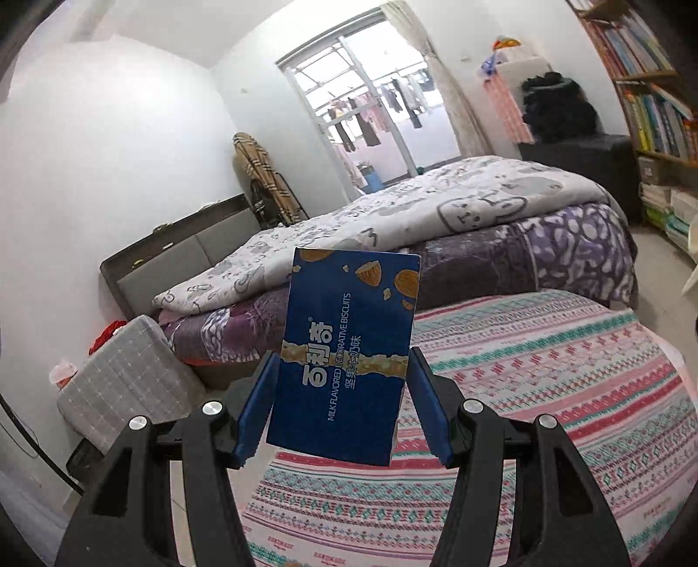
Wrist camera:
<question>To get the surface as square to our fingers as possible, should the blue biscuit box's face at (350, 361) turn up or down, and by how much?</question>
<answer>turn it down by 28 degrees</answer>
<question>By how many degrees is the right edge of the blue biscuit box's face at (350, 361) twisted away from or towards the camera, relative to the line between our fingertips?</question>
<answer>towards the camera by 12 degrees</answer>
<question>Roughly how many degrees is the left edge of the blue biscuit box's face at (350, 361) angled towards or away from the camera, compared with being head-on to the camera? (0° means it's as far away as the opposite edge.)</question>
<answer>away from the camera by 10 degrees</answer>
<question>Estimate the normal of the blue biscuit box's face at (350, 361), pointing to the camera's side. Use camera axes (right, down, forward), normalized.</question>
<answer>[-0.18, -0.23, -0.96]</answer>
